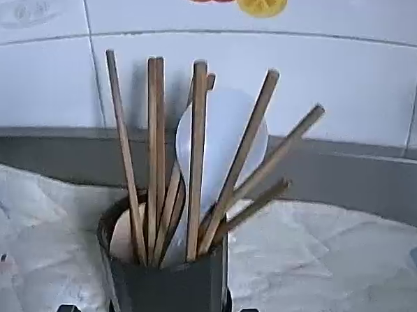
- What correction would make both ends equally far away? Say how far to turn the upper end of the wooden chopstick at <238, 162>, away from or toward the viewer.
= turn it away from the viewer by 32°
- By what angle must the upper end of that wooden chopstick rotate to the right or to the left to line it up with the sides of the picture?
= turn it left by 22°
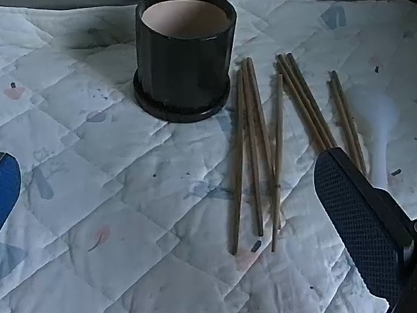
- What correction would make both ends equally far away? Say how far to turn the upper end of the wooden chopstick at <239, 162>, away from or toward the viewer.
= turn it toward the viewer by 37°
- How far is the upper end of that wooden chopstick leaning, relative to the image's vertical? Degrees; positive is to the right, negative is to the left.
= 2
